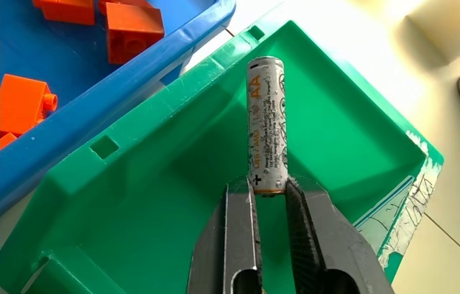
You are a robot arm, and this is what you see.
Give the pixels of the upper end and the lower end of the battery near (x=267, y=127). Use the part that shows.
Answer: (x=262, y=57) and (x=271, y=194)
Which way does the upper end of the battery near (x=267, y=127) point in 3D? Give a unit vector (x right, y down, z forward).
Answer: [-0.03, -0.96, 0.28]
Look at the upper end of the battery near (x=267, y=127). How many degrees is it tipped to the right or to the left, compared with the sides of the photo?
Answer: to the left by 3°
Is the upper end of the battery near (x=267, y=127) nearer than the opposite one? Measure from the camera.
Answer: no
